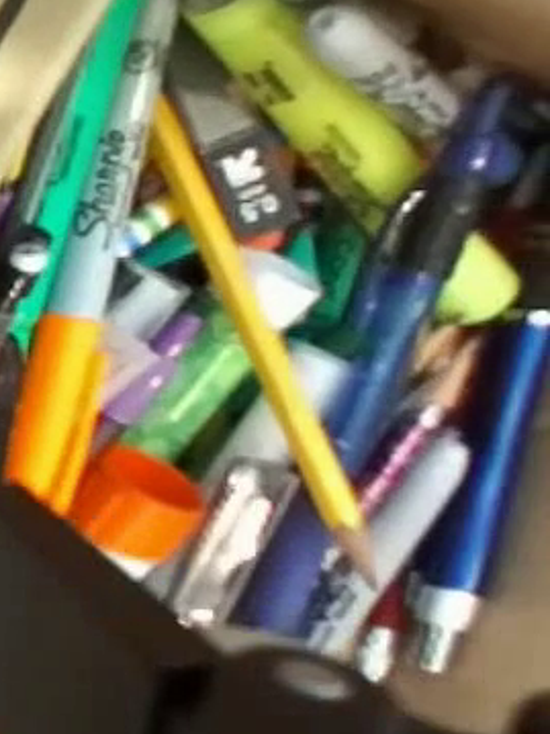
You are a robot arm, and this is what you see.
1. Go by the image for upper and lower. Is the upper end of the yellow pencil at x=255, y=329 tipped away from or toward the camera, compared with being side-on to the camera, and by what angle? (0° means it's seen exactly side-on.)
7 degrees toward the camera
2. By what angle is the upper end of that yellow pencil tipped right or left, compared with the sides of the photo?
25 degrees left
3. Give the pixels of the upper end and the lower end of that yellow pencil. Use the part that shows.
x=149, y=101 and x=367, y=571
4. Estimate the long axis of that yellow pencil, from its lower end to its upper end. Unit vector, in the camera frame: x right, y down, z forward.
x=-0.35, y=-0.92, z=-0.14
